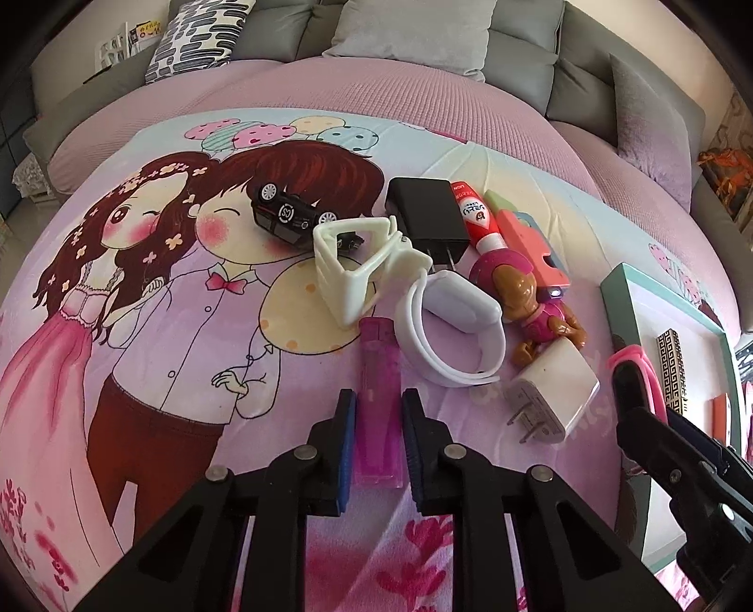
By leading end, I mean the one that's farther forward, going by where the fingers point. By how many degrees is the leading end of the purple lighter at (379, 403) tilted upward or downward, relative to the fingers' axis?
upward by 45°
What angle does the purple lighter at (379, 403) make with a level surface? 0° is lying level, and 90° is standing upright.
0°
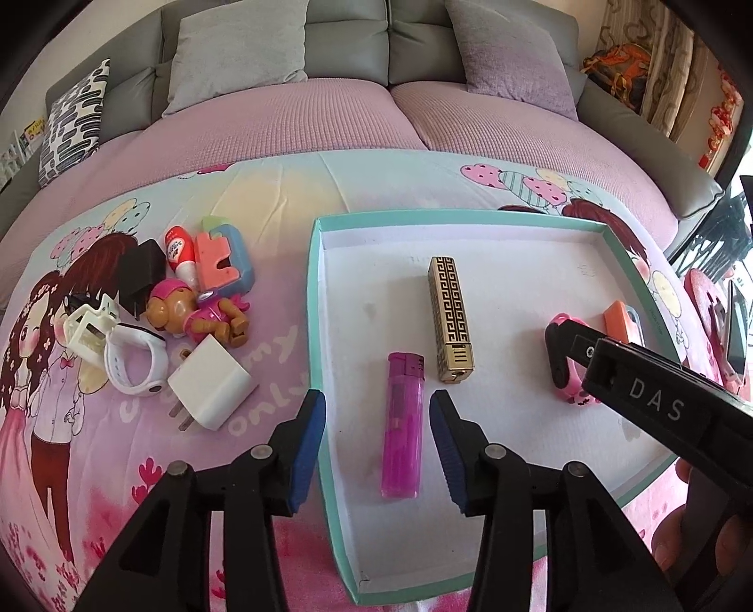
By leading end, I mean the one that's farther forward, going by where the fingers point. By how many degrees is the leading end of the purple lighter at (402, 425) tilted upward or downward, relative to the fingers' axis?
upward by 50°
